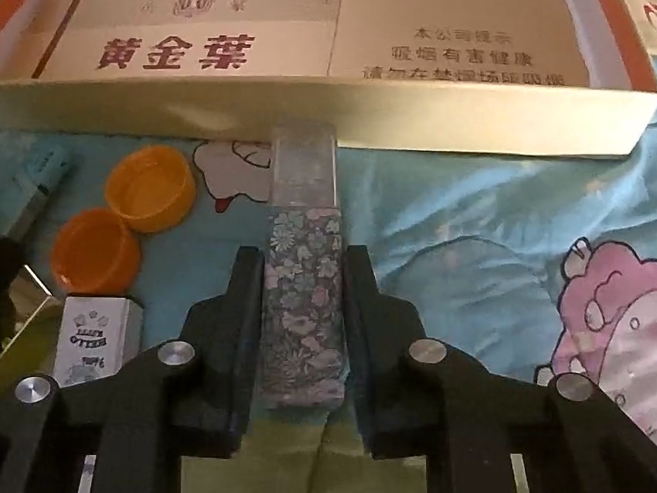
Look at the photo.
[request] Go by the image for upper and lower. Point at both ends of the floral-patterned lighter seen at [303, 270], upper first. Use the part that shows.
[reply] [302, 127] and [304, 411]
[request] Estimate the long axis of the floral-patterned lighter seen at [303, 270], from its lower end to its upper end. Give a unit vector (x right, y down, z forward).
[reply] (-0.03, -0.89, 0.46)
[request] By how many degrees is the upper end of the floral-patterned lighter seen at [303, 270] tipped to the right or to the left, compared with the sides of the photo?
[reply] 0 degrees.
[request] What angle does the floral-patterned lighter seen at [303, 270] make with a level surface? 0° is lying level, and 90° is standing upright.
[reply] 2 degrees.
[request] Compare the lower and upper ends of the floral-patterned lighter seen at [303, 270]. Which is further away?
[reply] Upper.
